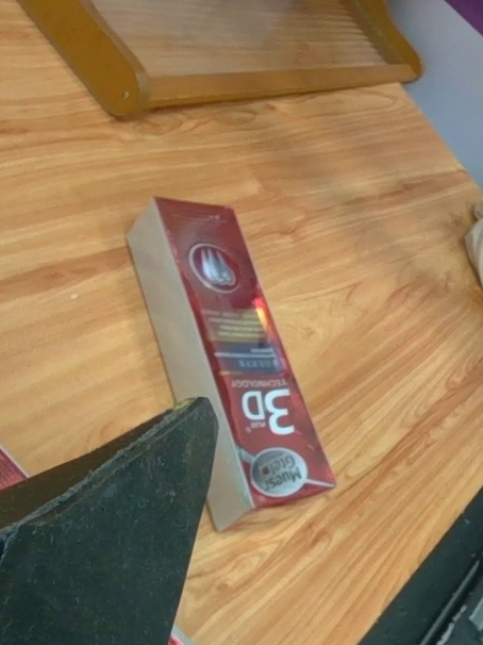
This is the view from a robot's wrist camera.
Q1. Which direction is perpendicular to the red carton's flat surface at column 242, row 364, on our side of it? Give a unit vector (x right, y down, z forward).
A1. [0.49, -0.51, -0.70]

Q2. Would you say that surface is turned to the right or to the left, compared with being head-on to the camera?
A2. Right

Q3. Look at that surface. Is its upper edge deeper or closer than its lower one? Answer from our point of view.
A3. Deeper

